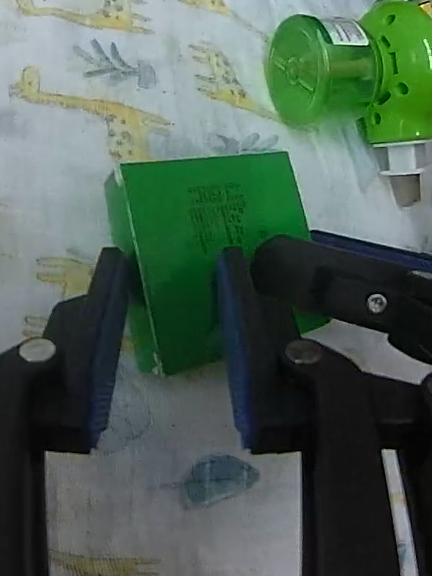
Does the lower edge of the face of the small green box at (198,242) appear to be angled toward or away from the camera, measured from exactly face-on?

Toward

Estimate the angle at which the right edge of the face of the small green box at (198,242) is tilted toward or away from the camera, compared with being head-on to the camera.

25° away

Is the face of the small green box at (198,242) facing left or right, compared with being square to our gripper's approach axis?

Right

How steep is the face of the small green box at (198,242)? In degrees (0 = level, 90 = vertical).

5°

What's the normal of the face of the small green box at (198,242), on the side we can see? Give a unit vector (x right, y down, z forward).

x=0.45, y=-0.10, z=-0.88

